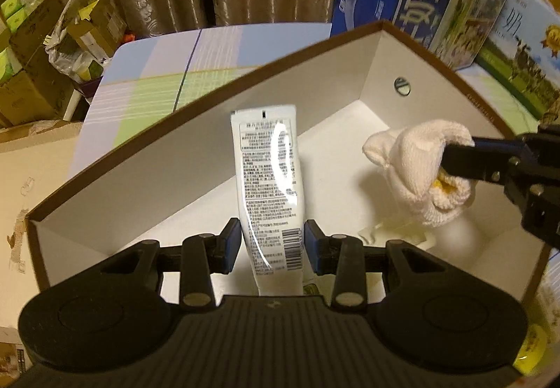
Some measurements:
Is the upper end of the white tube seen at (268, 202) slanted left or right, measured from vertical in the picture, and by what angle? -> Left by 6 deg.
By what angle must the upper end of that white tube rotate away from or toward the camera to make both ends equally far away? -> 0 deg.
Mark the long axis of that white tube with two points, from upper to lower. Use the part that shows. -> (259, 107) and (279, 297)
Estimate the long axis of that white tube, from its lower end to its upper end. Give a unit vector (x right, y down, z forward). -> (-0.11, -0.99, 0.03)
